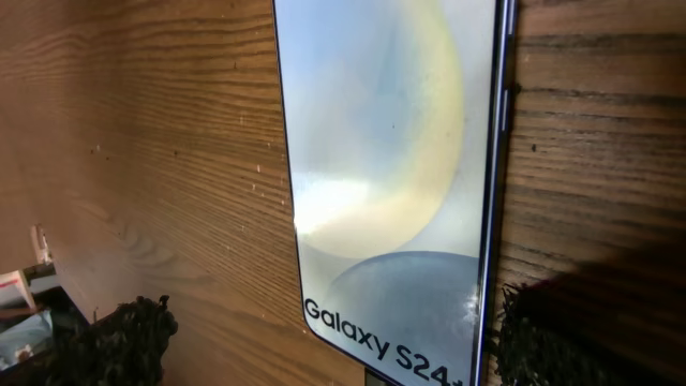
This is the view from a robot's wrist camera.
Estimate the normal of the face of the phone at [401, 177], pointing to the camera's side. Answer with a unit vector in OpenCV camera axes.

(-0.64, 0.26, -0.72)

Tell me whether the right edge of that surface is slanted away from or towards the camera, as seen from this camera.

towards

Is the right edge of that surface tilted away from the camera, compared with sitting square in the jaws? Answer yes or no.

no

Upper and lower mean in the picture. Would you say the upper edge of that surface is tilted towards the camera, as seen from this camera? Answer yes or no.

yes

